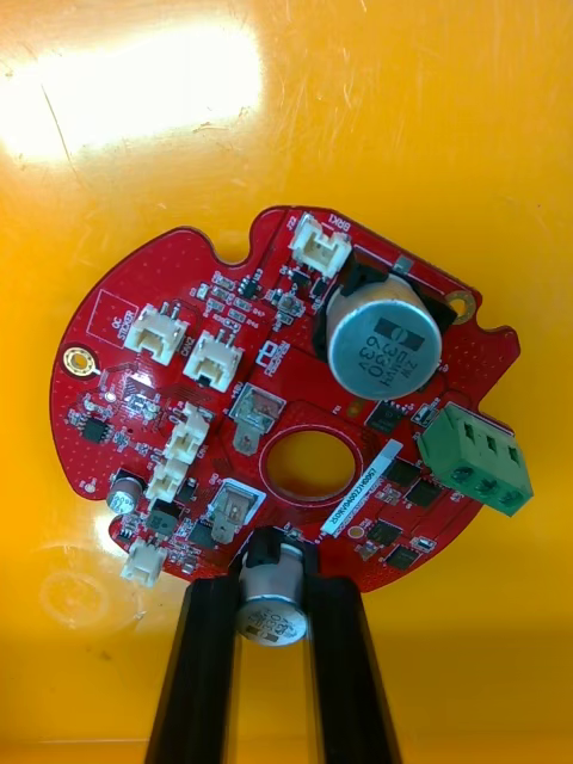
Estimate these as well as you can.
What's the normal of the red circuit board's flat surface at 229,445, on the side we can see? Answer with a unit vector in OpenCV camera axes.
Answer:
[0.02, 0.42, -0.91]
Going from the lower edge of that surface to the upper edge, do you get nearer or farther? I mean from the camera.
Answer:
nearer
